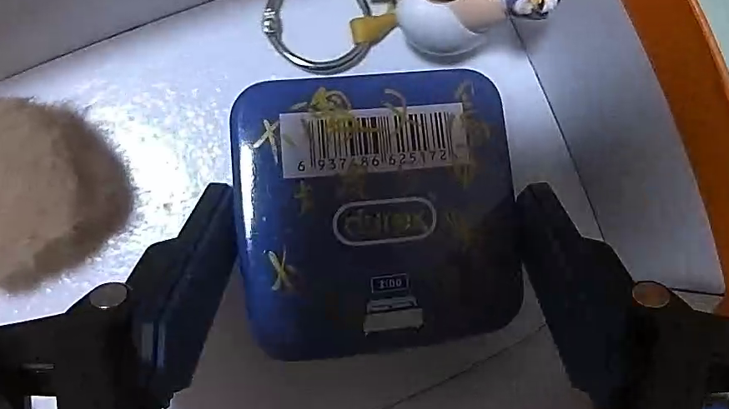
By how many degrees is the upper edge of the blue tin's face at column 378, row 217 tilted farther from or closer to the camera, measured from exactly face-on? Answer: 2° farther
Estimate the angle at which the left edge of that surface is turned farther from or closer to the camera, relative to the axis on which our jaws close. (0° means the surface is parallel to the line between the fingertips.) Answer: 6° closer
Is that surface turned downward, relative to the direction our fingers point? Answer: no
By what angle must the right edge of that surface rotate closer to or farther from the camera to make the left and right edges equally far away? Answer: turn it 6° closer to the camera
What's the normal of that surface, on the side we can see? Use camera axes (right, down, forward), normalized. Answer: (0.08, -0.05, -1.00)
